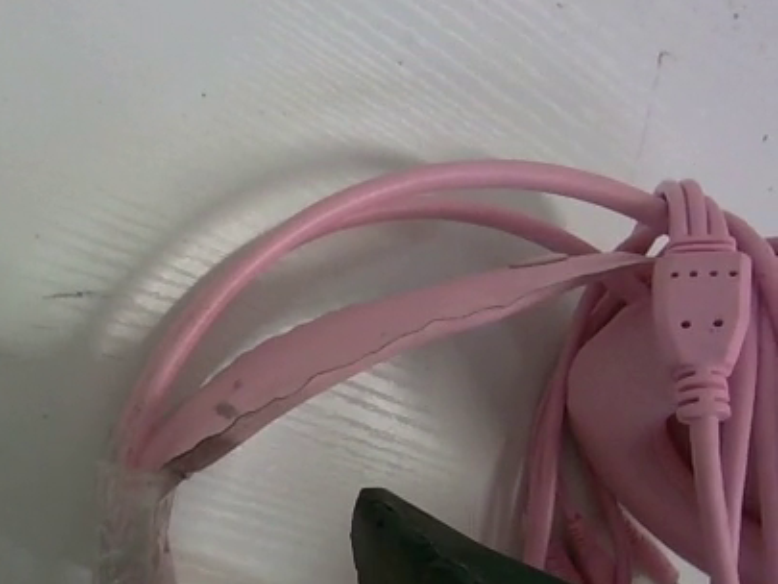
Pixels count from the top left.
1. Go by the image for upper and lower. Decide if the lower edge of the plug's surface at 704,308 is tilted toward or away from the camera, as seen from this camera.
toward the camera
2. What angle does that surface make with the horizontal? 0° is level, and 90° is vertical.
47°
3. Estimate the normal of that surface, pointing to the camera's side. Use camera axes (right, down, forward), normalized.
x=-0.18, y=-0.30, z=-0.94
